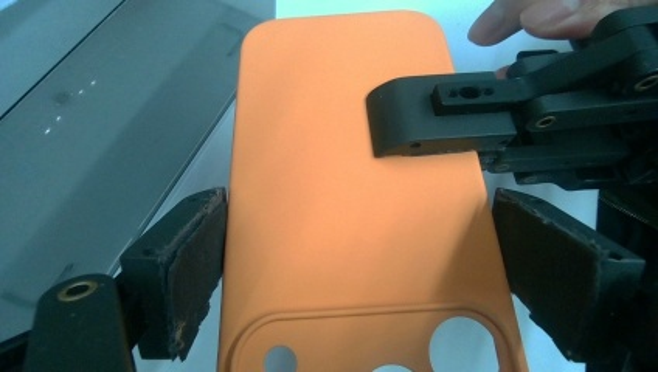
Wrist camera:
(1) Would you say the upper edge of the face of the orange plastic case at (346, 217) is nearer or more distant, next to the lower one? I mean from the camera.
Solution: more distant
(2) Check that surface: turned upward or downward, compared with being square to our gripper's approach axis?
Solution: up
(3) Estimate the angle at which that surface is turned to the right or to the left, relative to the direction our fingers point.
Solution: 0°
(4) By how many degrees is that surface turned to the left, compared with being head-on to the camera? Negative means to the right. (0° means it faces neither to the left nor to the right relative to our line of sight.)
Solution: -3
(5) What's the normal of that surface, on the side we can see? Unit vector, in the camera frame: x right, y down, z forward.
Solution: (0.00, -0.39, -0.92)
